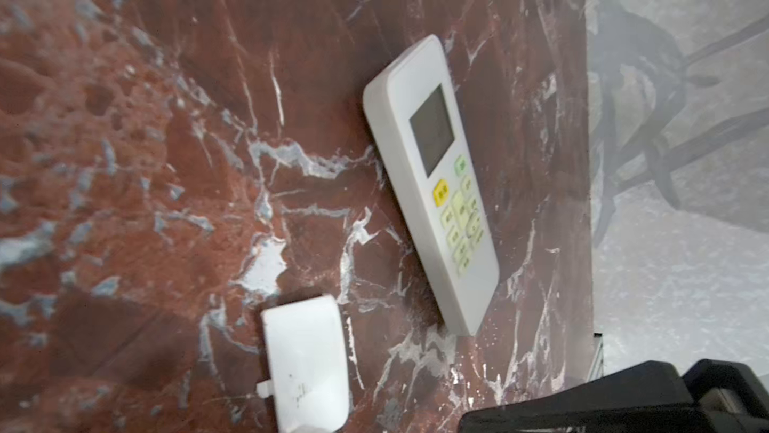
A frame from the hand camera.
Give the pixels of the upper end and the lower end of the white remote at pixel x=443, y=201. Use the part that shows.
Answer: x=398, y=52 and x=482, y=333
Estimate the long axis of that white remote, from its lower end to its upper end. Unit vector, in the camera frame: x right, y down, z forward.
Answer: (-0.38, -0.86, -0.34)
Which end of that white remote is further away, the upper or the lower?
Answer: lower
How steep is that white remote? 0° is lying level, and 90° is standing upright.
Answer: 0 deg
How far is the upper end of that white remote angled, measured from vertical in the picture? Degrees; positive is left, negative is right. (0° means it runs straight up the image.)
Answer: 17
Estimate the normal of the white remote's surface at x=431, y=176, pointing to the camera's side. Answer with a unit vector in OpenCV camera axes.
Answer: (0.80, -0.12, -0.58)
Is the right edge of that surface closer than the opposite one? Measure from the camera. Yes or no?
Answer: no
